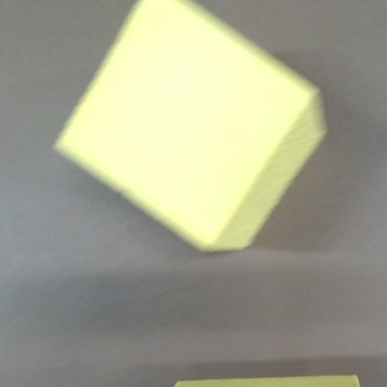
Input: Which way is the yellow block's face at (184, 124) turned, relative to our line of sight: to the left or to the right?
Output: to the left
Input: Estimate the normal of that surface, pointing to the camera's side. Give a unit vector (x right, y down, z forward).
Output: (-0.32, -0.05, -0.95)
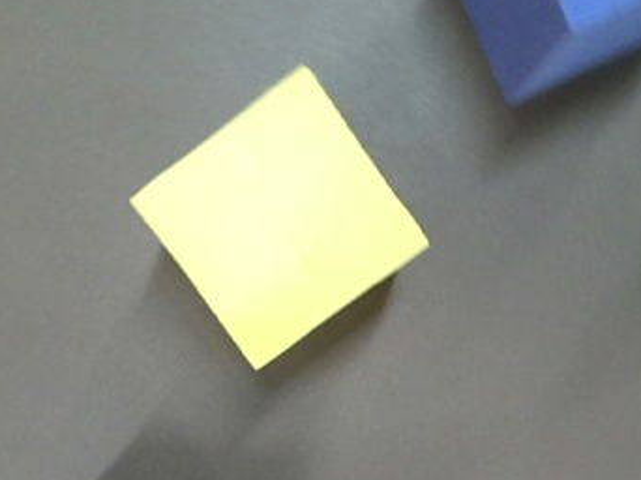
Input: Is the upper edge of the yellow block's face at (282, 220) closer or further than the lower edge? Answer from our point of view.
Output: further
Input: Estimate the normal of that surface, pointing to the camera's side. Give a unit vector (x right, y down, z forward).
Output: (0.04, -0.12, -0.99)
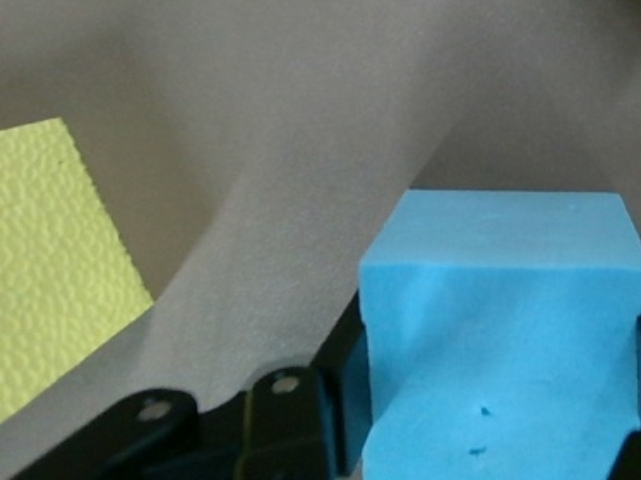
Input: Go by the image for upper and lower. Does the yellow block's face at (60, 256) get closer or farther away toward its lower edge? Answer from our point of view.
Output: closer
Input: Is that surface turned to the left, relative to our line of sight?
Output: nope
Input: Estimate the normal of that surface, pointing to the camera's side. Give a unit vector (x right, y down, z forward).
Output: (0.85, -0.32, -0.42)
